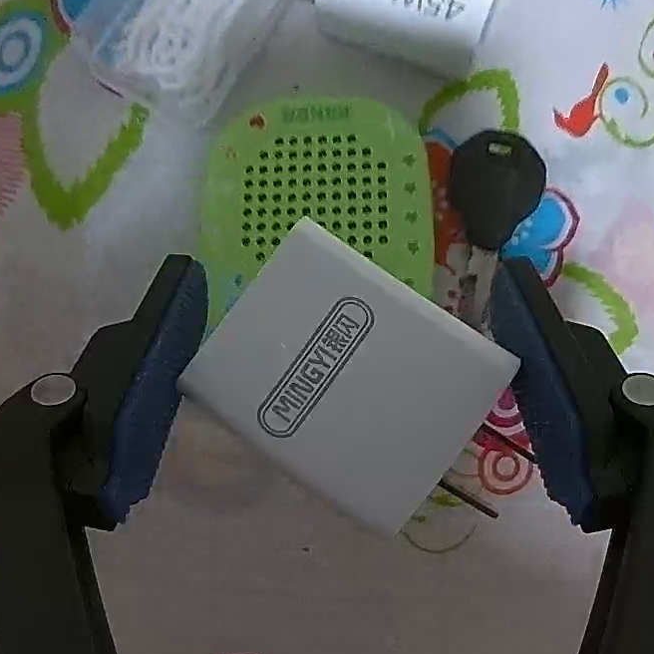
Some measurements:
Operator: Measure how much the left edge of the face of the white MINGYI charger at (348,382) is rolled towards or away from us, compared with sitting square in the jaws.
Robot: away by 5°
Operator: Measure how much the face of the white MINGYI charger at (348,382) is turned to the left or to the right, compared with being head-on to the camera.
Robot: left by 5°
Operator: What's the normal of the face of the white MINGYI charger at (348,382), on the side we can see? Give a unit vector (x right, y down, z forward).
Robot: [-0.12, -0.04, -0.99]
